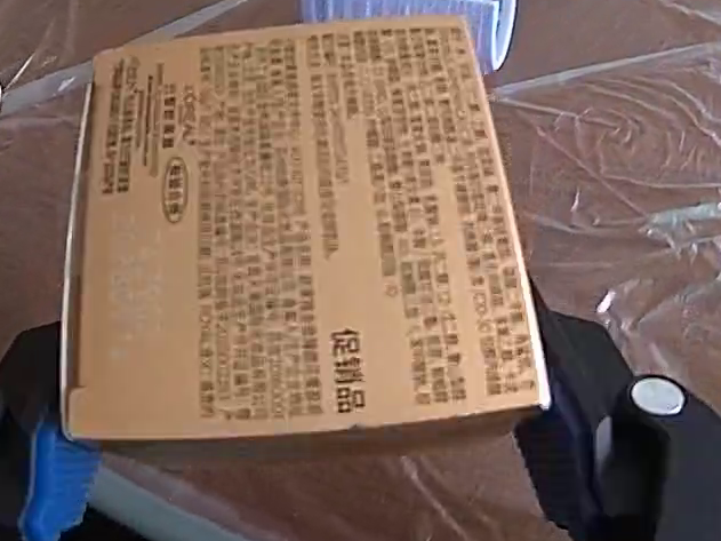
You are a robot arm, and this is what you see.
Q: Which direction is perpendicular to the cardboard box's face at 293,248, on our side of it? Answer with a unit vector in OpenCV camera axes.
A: x=0.00, y=-0.33, z=-0.94
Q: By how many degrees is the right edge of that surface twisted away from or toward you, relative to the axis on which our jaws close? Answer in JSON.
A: {"direction": "toward", "degrees": 4}
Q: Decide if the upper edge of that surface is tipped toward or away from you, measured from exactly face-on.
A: away
